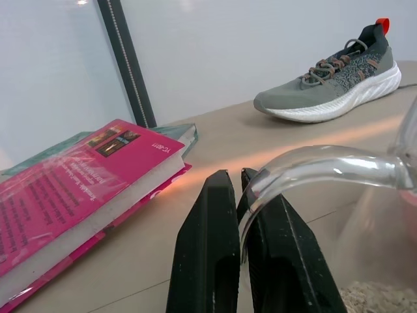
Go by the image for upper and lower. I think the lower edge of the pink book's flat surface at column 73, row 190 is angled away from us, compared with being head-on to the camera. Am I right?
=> Nope
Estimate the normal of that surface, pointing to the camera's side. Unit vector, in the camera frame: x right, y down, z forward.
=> [-0.26, -0.80, -0.54]
